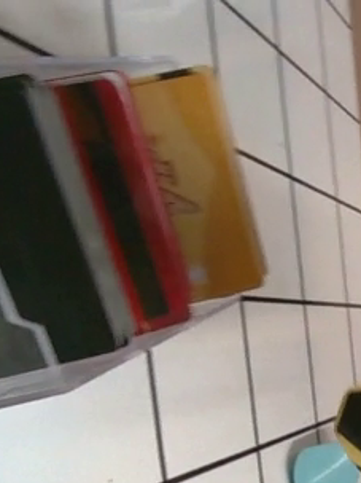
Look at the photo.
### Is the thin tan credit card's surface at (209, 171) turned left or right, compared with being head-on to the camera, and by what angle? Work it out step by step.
Normal (right, down, forward): [0.00, 0.04, -1.00]
Result: 2° right

